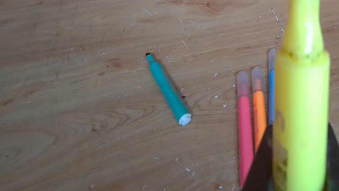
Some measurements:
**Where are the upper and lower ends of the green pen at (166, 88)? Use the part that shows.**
(147, 53) and (186, 124)

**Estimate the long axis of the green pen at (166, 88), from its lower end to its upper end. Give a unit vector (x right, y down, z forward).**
x=-0.43, y=-0.72, z=0.55

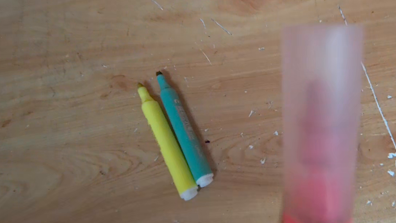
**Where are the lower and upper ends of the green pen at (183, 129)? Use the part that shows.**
(206, 185) and (158, 71)

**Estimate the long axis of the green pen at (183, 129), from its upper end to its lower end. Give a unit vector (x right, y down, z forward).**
x=0.36, y=0.80, z=-0.47

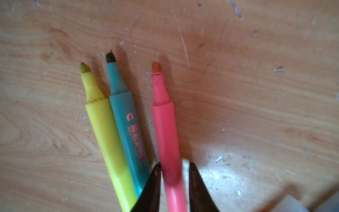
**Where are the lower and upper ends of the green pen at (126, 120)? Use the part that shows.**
(146, 193) and (108, 51)

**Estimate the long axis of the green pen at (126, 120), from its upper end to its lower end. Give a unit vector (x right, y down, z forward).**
x=0.21, y=0.96, z=0.19

